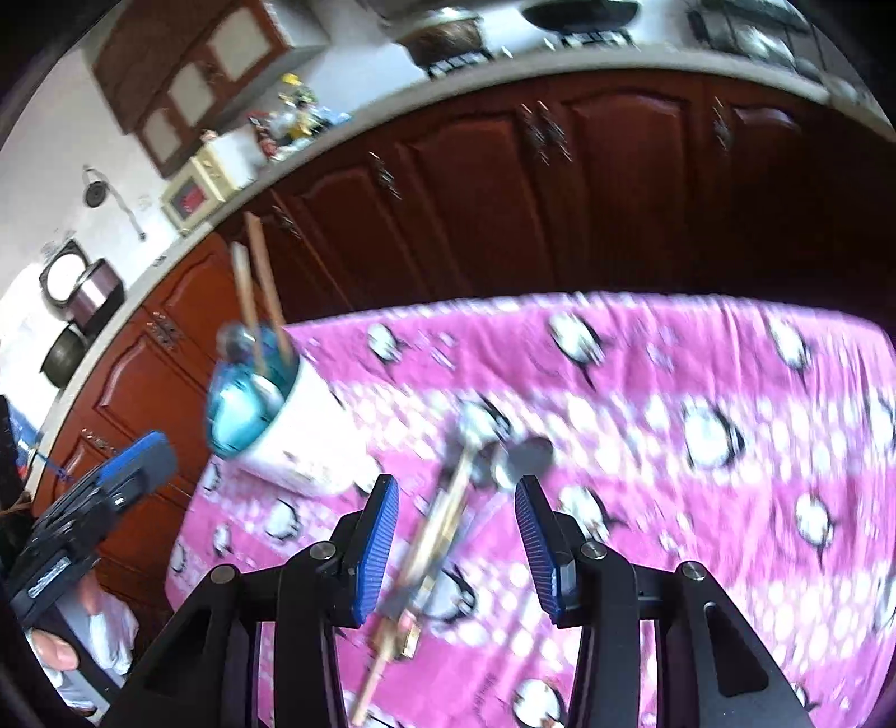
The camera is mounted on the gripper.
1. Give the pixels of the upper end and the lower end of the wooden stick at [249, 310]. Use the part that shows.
[237, 241] and [265, 377]
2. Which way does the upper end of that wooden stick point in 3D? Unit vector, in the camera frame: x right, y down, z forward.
[-0.09, -0.94, -0.33]
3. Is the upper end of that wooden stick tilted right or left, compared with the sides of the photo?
Left
